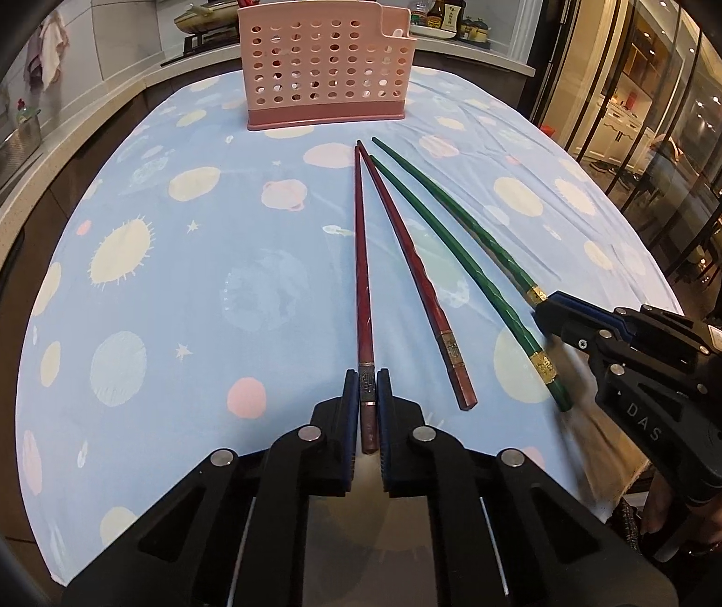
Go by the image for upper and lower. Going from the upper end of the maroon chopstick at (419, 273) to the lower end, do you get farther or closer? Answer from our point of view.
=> closer
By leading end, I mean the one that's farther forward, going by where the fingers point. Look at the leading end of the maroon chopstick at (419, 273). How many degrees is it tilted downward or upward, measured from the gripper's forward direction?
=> 43 deg up
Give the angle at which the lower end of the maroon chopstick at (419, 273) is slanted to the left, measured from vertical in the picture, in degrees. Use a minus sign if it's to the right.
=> -23
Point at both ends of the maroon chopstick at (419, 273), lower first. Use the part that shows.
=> (470, 409) and (357, 141)
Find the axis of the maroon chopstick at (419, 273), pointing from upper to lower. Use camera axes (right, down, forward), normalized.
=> x=0.22, y=0.83, z=-0.51
